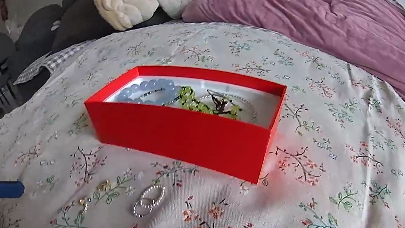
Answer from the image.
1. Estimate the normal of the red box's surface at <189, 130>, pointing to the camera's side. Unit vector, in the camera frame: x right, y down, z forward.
[-0.40, 0.47, -0.79]
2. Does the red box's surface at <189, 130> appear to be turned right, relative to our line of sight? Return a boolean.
false
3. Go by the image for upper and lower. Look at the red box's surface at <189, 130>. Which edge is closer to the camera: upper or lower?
the upper edge
